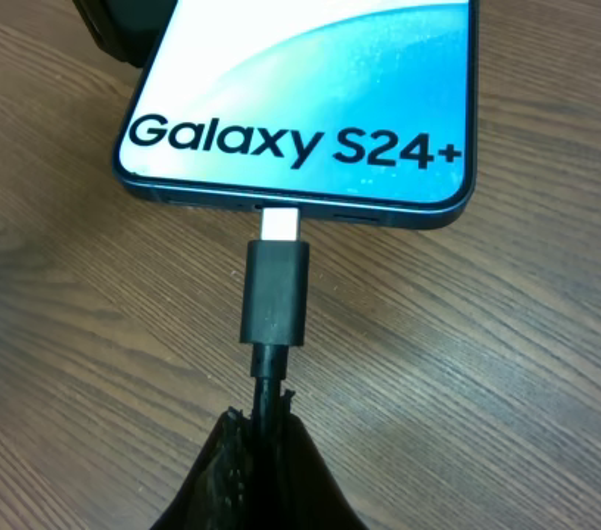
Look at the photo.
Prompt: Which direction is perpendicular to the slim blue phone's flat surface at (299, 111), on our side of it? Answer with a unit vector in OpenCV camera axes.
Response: x=-0.04, y=-0.35, z=-0.94

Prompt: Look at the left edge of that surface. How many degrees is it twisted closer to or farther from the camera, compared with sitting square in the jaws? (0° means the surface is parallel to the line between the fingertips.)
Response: Farther from the camera by 5 degrees.

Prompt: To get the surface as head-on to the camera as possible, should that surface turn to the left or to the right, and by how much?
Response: Turn it to the right by 3 degrees.

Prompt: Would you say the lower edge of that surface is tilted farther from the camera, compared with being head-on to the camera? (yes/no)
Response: No.

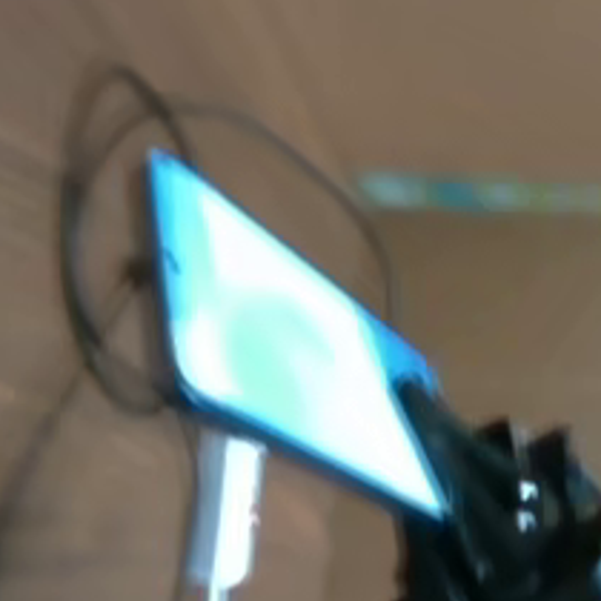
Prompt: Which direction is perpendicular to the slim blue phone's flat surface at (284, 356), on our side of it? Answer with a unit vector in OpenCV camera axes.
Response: x=0.82, y=-0.43, z=-0.37

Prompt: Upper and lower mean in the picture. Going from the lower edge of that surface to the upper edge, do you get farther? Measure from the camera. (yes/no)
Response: Yes.

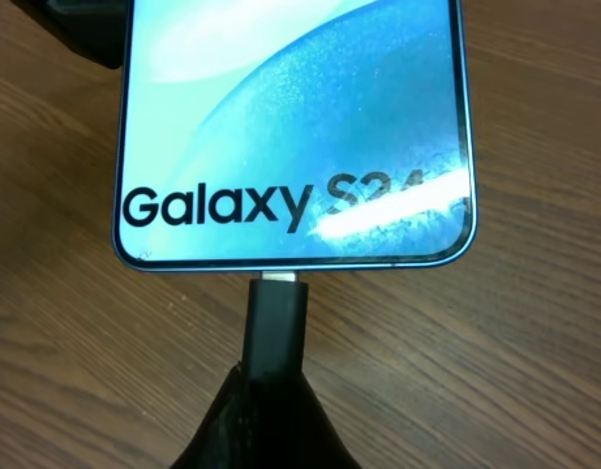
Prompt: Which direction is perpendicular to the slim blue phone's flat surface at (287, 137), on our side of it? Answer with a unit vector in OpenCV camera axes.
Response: x=-0.12, y=-0.11, z=-0.99

